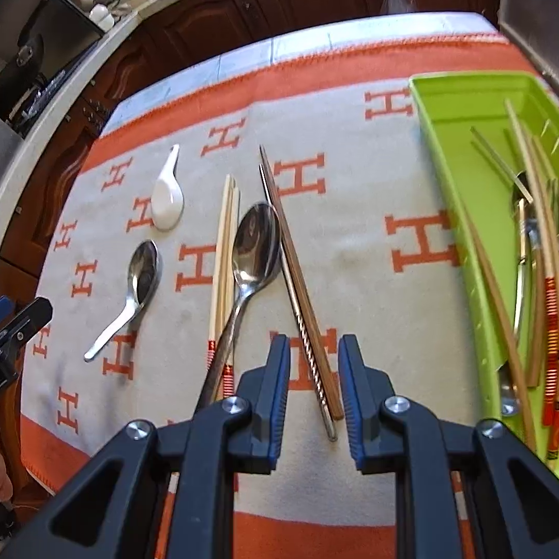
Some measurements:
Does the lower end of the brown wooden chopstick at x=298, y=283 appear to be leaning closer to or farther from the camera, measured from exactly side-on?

Closer

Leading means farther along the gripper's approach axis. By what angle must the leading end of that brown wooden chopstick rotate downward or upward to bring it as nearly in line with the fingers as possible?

Turn it down by 45 degrees

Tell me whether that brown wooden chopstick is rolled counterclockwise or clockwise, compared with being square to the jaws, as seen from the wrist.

CCW

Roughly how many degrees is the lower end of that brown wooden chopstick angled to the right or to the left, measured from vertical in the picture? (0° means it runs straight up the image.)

Right by 16 degrees

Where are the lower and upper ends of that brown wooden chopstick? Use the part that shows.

x=340, y=419 and x=260, y=145

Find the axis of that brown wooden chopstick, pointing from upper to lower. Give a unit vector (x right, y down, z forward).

(0.22, 0.86, -0.46)

